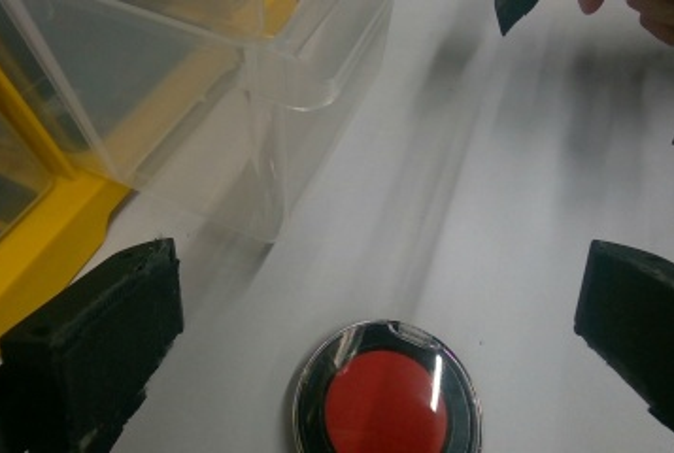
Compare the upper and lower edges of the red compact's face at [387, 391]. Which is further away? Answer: Upper.
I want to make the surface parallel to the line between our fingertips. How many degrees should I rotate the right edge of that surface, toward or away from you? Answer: Turn it 4° toward me.
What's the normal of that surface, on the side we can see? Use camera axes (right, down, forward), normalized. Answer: x=0.06, y=-0.51, z=-0.86
